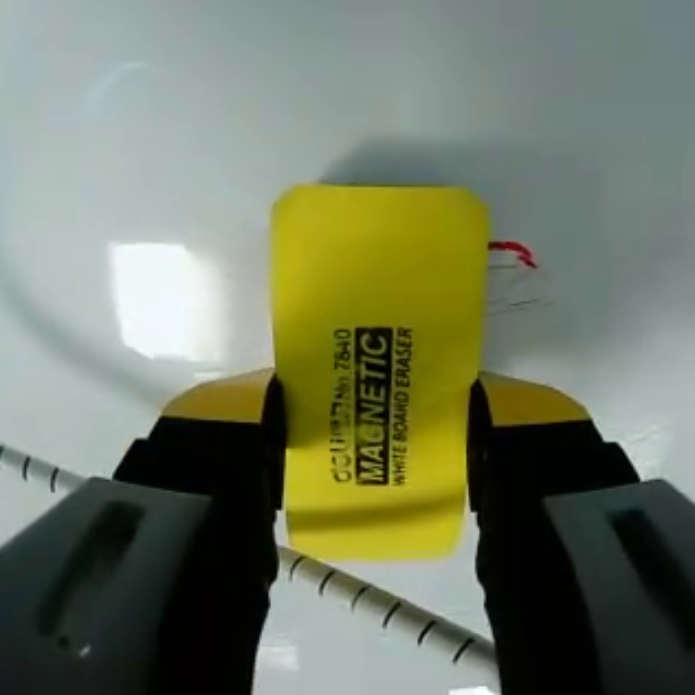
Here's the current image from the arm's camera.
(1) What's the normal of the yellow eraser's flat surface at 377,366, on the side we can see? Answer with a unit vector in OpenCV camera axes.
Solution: x=-0.07, y=0.31, z=-0.95
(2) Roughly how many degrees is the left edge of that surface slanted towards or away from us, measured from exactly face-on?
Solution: 0°.
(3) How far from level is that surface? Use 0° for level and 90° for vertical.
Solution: 4°.
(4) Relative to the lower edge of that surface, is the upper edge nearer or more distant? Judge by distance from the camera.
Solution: Nearer.
